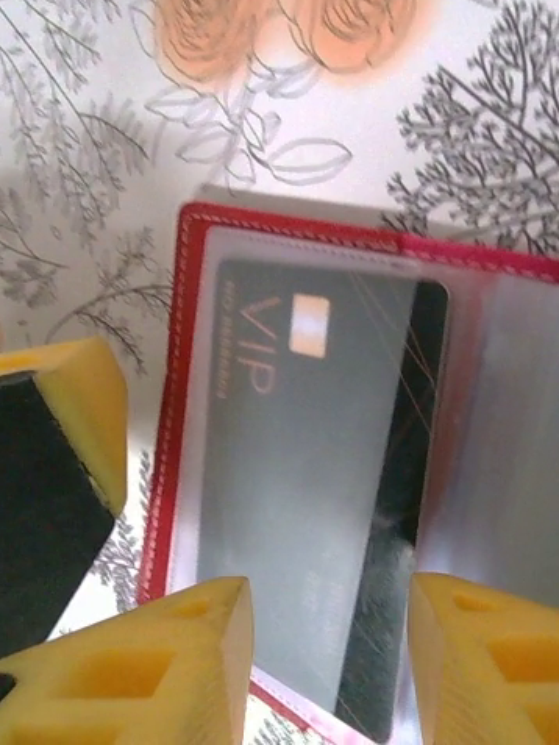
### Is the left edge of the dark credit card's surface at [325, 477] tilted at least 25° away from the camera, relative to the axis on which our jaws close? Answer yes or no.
yes

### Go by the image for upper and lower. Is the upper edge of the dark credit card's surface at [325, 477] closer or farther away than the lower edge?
closer

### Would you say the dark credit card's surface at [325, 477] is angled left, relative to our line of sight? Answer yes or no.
yes

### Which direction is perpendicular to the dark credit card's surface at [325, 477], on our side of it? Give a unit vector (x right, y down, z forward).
[-0.66, 0.09, -0.75]

